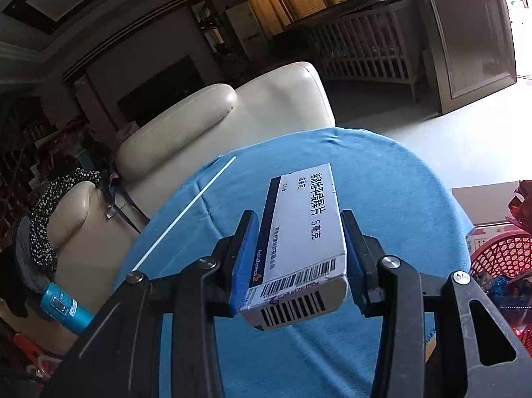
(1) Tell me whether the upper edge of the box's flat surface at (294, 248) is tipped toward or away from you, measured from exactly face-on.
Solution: away from me
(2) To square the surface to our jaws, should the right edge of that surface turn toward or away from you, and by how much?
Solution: turn it away from me by 19 degrees
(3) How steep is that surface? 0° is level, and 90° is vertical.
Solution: 12 degrees
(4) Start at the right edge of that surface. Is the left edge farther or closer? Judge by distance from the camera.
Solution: farther
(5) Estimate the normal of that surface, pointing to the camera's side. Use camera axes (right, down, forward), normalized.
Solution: x=-0.36, y=-0.83, z=-0.42
